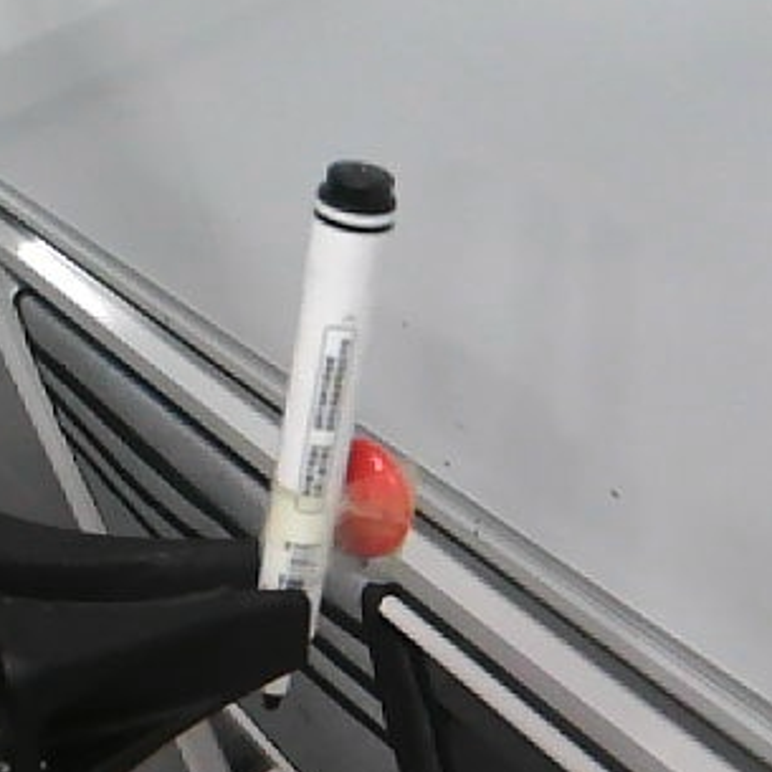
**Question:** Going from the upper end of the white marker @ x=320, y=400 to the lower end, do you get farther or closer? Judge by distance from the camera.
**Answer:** farther

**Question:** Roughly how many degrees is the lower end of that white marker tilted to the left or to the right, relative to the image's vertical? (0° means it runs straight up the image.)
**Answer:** left by 9 degrees

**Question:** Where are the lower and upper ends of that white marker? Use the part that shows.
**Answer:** x=284, y=629 and x=357, y=161

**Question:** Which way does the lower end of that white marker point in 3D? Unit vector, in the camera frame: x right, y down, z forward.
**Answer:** [-0.16, 0.84, 0.51]

